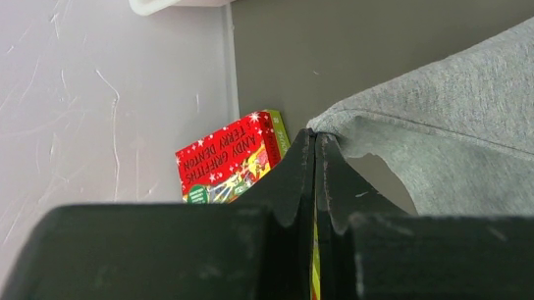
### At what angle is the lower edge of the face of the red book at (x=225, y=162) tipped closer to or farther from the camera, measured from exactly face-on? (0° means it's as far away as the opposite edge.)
4° farther from the camera.

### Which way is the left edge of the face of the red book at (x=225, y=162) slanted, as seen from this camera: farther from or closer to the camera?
Farther from the camera.

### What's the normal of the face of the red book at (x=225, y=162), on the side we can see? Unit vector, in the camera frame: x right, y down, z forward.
x=-0.63, y=0.03, z=-0.78

